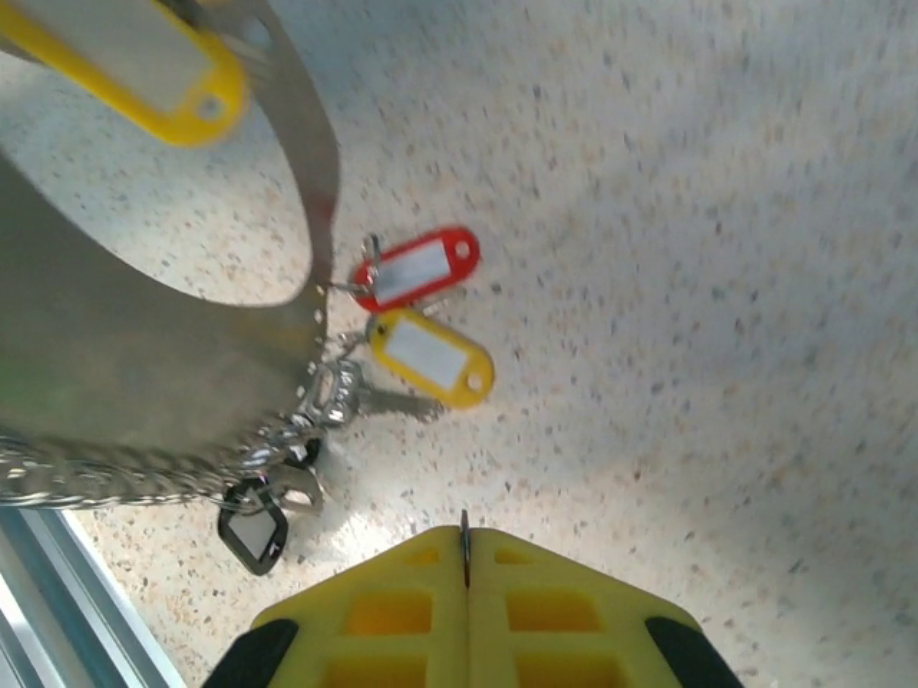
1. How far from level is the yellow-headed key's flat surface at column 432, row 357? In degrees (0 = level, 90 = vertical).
2 degrees
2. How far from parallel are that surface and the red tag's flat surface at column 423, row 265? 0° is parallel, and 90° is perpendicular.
2 degrees
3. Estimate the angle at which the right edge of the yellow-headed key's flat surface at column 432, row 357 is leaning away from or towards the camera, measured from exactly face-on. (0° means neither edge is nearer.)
21 degrees towards
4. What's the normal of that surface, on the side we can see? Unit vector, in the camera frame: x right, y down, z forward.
[-0.32, -0.14, -0.94]
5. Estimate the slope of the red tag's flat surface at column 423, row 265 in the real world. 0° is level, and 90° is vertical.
1 degree
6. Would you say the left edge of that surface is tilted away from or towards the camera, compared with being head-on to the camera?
away
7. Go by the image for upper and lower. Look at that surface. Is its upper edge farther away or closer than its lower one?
farther away
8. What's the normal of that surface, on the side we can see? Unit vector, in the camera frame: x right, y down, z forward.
[-0.31, -0.18, -0.94]
